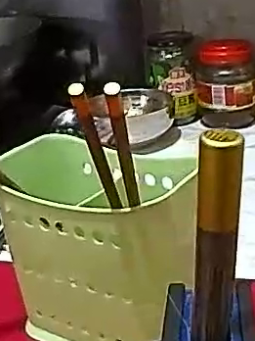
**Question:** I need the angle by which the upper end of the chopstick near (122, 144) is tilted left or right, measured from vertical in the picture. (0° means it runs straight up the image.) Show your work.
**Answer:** Ends: upper (110, 81); lower (135, 207)
Result: 12 degrees left

